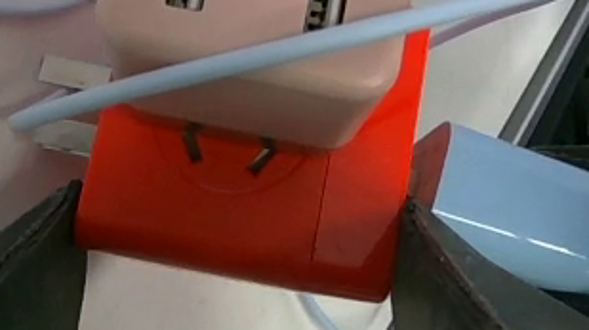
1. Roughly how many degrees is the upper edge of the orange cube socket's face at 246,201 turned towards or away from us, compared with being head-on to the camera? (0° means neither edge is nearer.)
4° away
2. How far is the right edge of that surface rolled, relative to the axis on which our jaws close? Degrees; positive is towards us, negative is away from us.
-5
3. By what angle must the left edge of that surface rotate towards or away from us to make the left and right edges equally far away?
Turn it 2° away from us
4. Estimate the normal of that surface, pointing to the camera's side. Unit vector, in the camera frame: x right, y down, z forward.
x=0.10, y=-0.11, z=-0.99
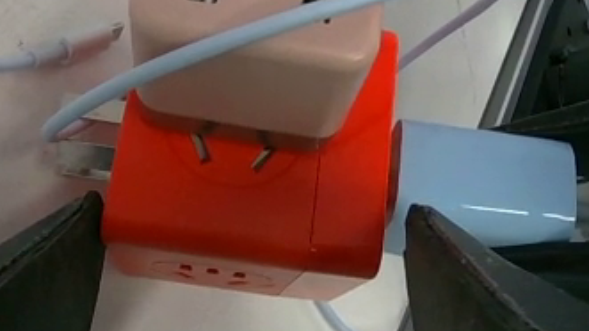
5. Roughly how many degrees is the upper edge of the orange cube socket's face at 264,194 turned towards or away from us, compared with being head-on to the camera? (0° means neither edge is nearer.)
11° away
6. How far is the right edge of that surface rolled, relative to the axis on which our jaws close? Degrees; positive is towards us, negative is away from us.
-7
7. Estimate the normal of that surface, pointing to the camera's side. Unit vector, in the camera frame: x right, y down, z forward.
x=0.14, y=-0.23, z=-0.96
